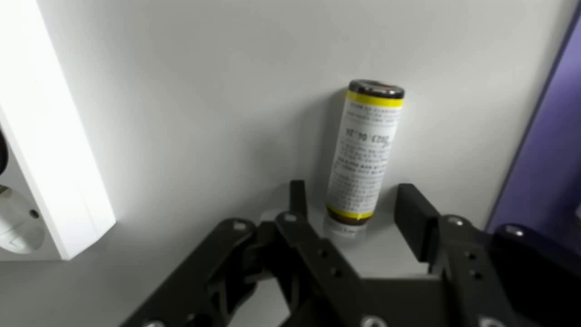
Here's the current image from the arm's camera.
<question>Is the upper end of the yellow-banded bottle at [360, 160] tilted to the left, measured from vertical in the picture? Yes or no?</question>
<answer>No.</answer>
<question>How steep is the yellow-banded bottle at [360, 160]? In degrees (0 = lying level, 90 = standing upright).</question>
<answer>2°.</answer>
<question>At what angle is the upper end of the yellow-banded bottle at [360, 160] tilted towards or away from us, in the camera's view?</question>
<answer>23° towards.</answer>
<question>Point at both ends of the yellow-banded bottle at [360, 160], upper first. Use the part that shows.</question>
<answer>[380, 81] and [341, 236]</answer>
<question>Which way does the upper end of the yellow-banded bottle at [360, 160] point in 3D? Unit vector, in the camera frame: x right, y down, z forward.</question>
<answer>(0.14, -0.90, -0.41)</answer>
